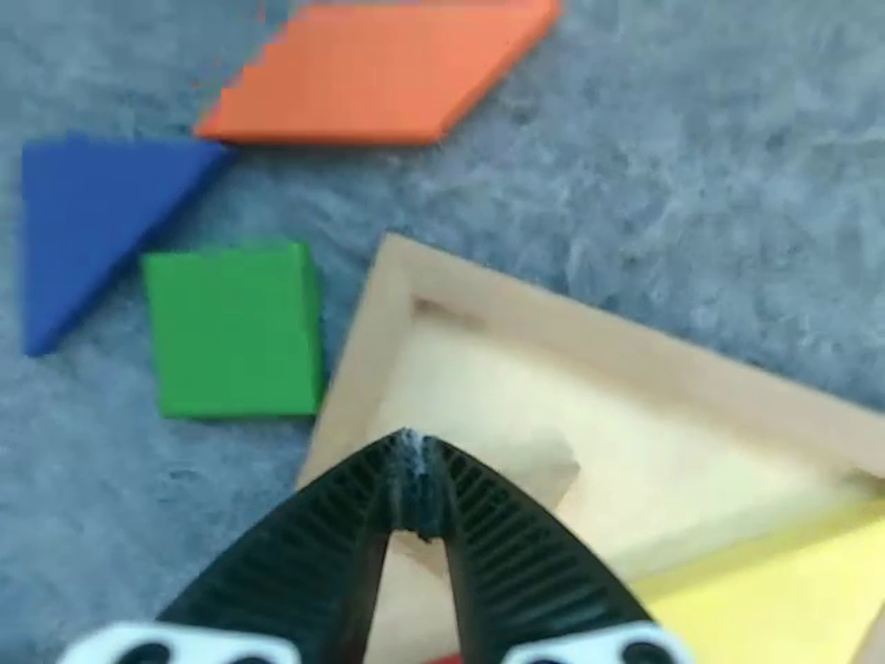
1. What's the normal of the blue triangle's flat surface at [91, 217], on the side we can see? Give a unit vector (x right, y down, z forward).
x=-0.15, y=0.13, z=-0.98
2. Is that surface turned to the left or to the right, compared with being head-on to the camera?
left
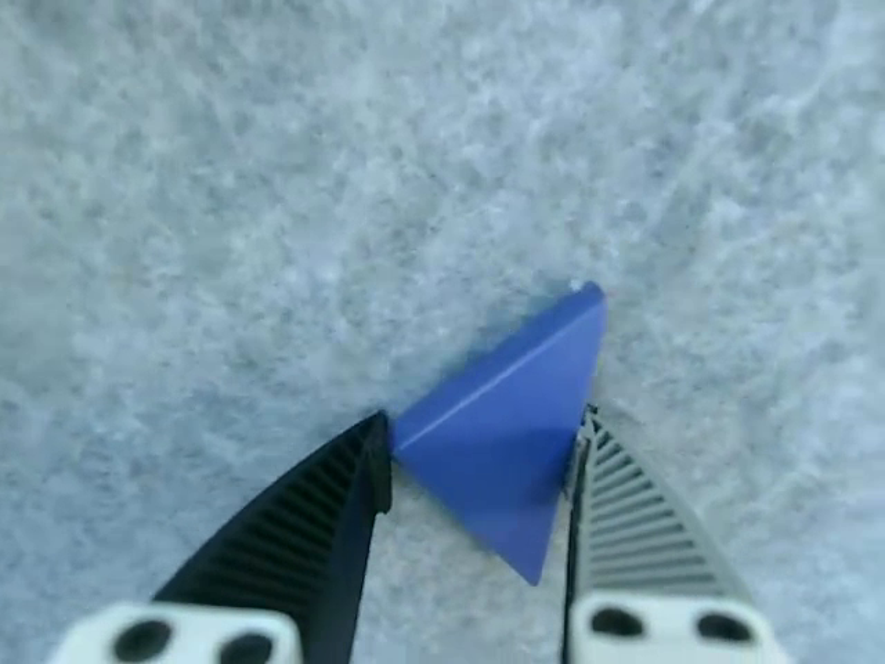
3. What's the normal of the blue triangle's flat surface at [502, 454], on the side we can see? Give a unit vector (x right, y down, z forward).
x=0.17, y=0.46, z=-0.87
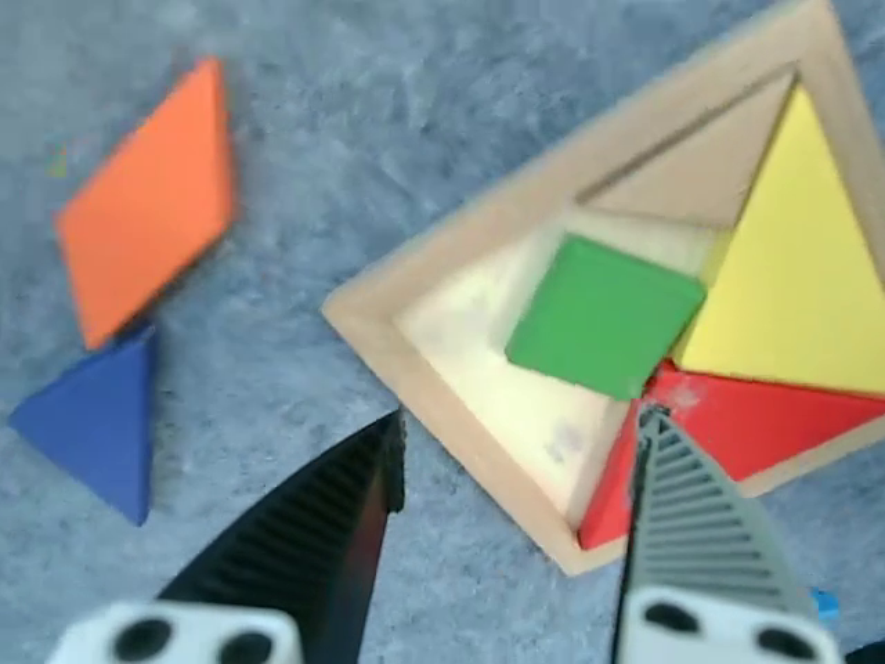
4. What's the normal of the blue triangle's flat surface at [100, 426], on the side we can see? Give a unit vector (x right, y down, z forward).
x=0.04, y=0.49, z=-0.87
